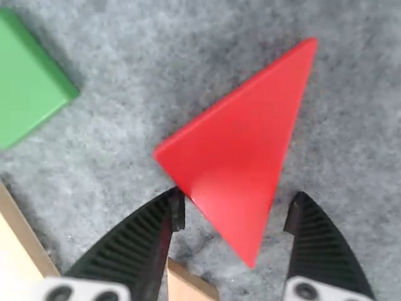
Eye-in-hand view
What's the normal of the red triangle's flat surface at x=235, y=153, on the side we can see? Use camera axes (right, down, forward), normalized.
[0.00, 0.40, -0.92]
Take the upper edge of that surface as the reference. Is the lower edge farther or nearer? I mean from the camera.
farther
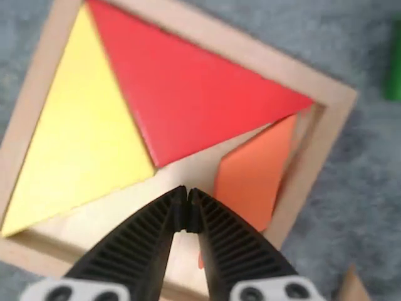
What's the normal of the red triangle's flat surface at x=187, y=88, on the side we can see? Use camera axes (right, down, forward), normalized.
[0.02, 0.16, -0.99]
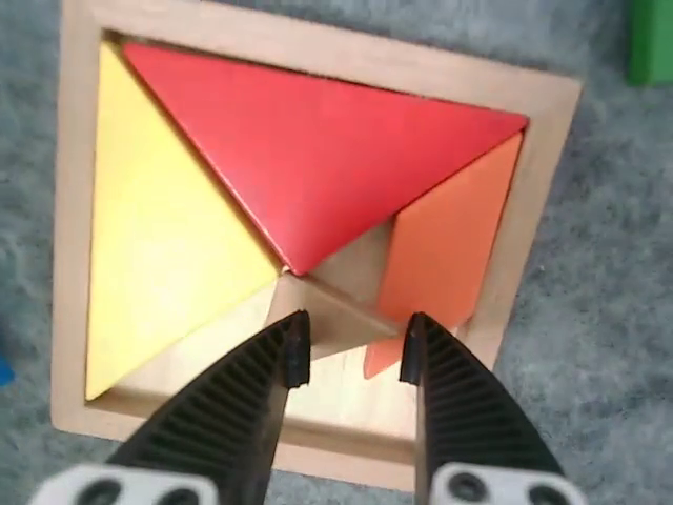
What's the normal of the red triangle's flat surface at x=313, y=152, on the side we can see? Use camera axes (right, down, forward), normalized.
[-0.05, 0.26, -0.97]
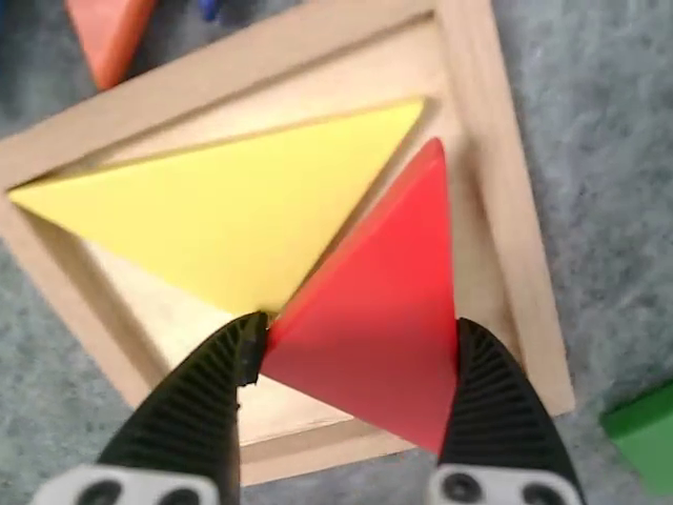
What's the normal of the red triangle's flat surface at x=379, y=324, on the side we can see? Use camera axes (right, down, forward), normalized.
[-0.04, 0.53, -0.85]
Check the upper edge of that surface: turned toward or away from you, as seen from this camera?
toward
